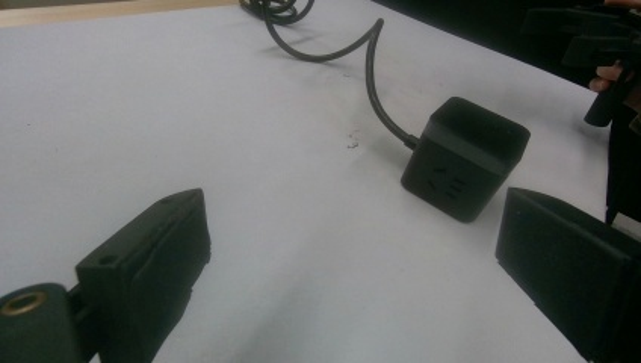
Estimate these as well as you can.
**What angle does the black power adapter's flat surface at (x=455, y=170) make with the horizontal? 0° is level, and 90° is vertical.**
89°

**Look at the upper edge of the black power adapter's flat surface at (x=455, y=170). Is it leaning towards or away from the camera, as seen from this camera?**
Towards

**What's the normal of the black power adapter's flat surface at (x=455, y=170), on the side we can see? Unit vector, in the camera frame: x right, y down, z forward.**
(-0.58, 0.45, -0.68)

